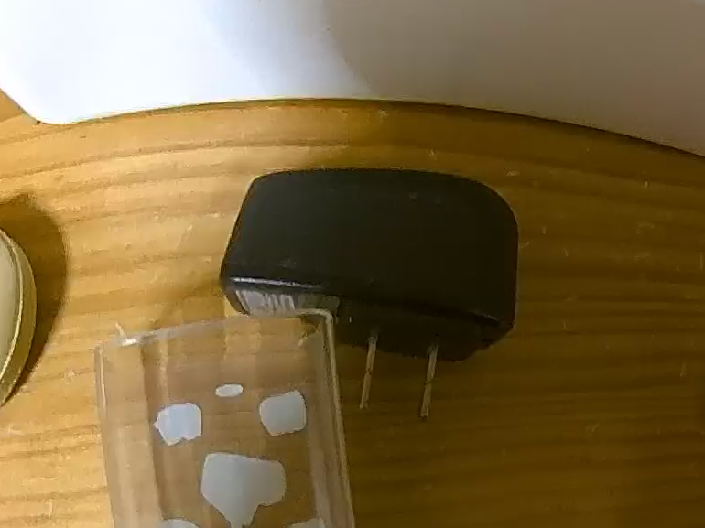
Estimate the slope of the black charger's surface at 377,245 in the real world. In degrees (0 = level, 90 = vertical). 6 degrees.
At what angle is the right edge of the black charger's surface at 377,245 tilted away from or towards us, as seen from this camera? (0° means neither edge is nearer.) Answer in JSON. {"direction": "towards", "degrees": 1}
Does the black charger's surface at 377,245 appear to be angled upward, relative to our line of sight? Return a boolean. True
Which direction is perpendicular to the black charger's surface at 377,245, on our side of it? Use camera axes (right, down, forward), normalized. [-0.06, -0.33, -0.94]
